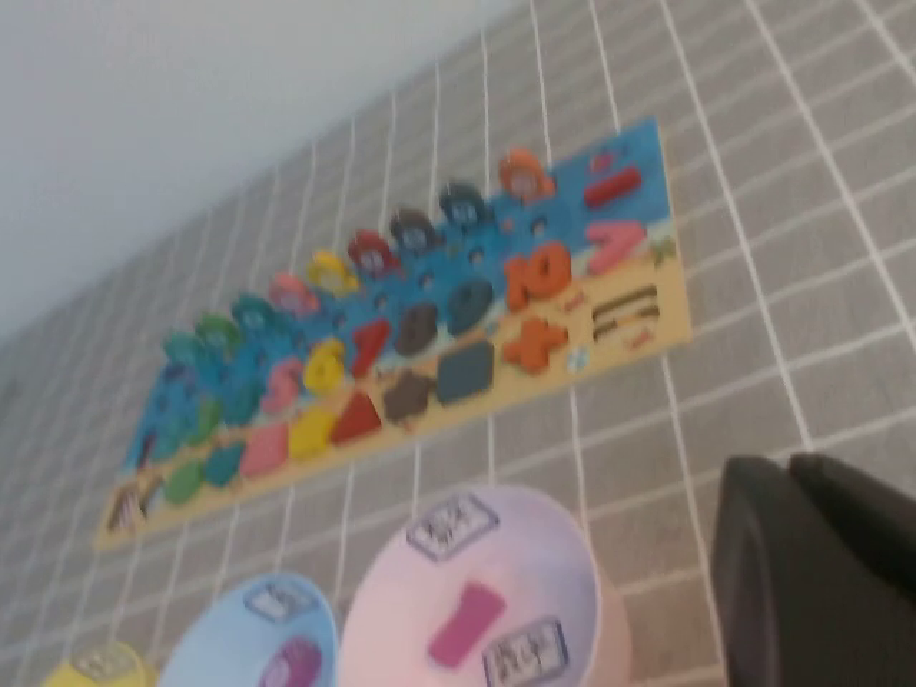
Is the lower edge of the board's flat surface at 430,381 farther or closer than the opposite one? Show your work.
Normal (right, down, forward): (-0.59, -0.55, -0.59)
Result: closer

